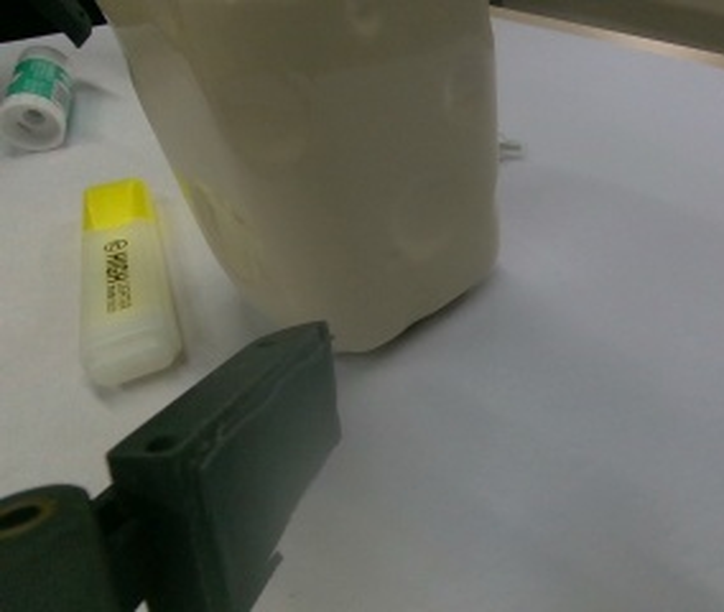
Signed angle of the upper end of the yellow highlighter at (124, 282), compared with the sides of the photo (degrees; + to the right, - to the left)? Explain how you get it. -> Ends: upper (116, 178); lower (132, 383)
Result: -5
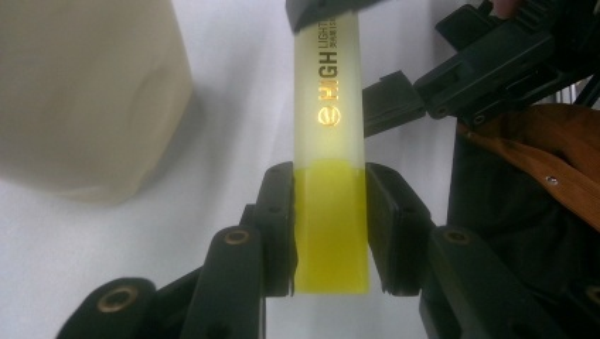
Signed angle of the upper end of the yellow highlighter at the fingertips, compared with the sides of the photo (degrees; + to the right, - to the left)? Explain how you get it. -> Ends: upper (323, 15); lower (334, 292)
Result: -2
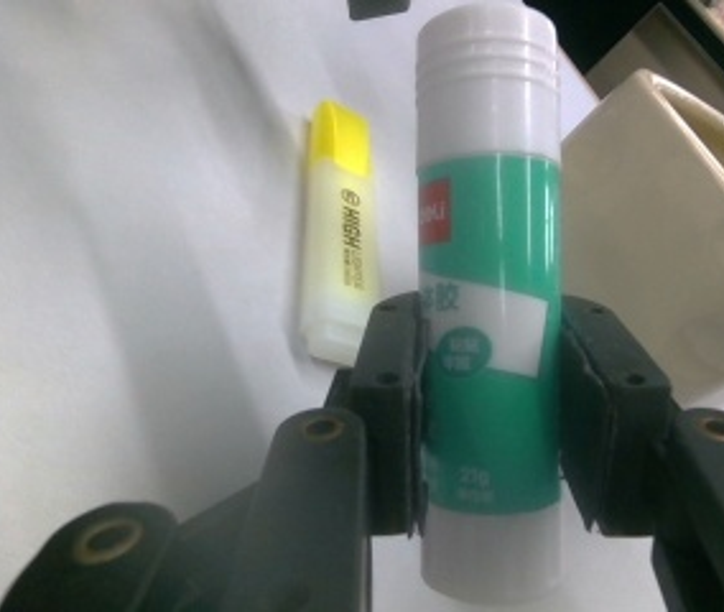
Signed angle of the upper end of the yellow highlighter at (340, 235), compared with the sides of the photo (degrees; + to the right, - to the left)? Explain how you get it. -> Ends: upper (342, 101); lower (338, 363)
Result: 1
